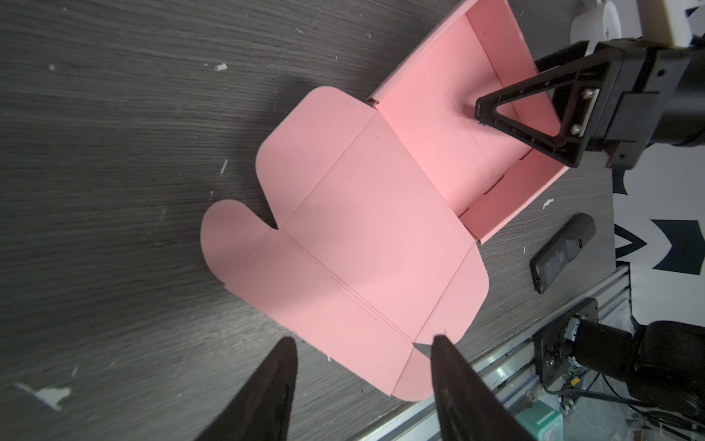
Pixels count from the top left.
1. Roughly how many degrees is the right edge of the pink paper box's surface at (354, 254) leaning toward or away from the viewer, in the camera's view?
away from the viewer by 24°
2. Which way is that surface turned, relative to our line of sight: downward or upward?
downward
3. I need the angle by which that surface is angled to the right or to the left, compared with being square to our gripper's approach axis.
to the right by 26°
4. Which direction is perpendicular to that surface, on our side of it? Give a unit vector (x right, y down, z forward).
x=0.39, y=0.12, z=-0.92
